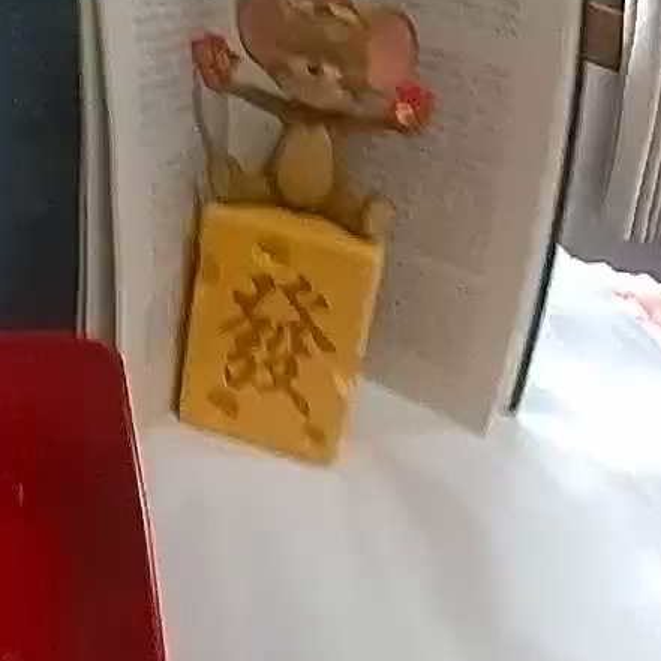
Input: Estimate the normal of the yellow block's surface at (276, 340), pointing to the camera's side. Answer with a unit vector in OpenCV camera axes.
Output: x=-0.12, y=0.32, z=-0.94
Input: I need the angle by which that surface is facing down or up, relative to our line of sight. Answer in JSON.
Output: {"direction": "down", "degrees": 20}
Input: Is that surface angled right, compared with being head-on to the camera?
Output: No
